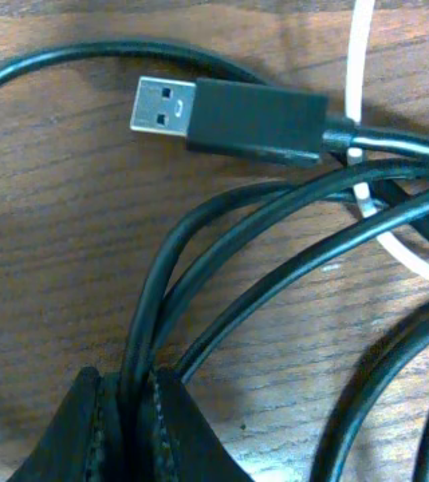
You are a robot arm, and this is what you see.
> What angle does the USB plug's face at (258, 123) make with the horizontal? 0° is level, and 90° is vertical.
8 degrees
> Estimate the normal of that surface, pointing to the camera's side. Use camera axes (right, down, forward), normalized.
[0.07, -0.02, -1.00]
